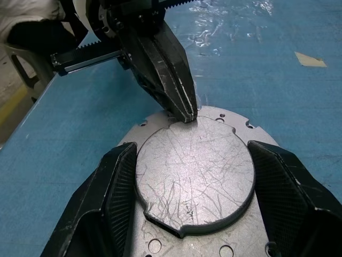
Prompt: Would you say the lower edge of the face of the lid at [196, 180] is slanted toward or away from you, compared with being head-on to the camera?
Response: Toward.

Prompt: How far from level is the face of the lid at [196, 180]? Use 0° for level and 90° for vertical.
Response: 3 degrees.

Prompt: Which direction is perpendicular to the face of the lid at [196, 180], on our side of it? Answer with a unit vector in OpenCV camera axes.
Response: x=-0.05, y=-0.70, z=-0.71

